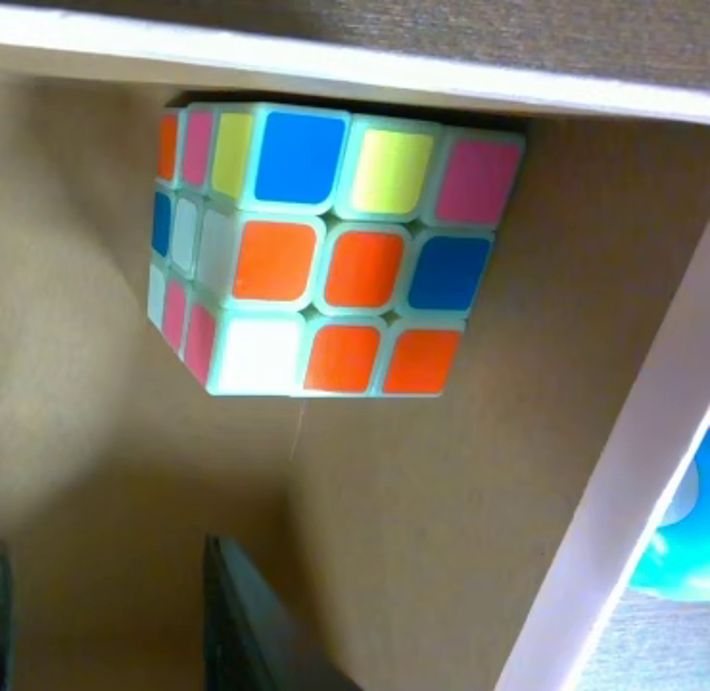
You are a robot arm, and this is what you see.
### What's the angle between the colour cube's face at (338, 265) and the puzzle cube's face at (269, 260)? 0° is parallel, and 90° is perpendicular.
1°.

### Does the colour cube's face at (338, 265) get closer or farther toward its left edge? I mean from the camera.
Closer.

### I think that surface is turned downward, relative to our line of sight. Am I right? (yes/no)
Yes.

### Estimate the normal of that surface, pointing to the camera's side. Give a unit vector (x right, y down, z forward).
[0.48, 0.38, -0.80]

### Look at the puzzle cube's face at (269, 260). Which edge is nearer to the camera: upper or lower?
Upper.

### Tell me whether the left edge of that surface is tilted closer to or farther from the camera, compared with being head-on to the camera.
Closer.

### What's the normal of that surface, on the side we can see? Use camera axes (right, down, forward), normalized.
[0.48, 0.37, -0.80]

